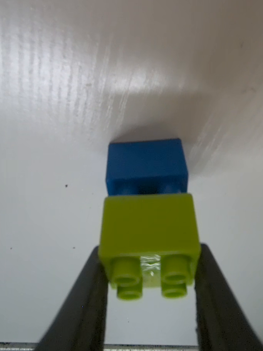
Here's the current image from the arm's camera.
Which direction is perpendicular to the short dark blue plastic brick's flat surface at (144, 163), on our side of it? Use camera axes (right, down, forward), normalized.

x=-0.05, y=-0.60, z=-0.80

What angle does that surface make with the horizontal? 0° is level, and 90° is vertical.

85 degrees

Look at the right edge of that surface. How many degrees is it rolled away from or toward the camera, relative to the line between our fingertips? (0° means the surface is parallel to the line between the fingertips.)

toward by 1 degree

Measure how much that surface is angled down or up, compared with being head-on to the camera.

up by 40 degrees

